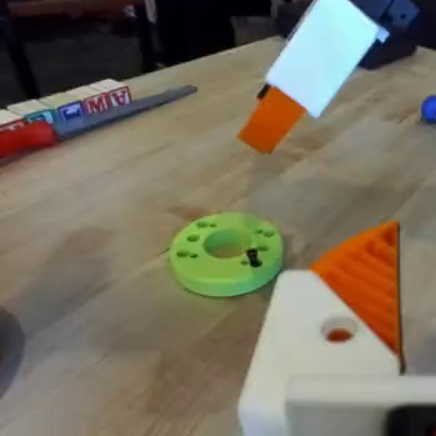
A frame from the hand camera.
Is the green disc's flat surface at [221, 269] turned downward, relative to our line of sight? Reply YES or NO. NO
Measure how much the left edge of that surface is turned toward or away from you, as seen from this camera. 7 degrees away
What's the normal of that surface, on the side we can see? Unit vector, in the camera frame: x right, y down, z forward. [-0.08, -0.79, -0.61]
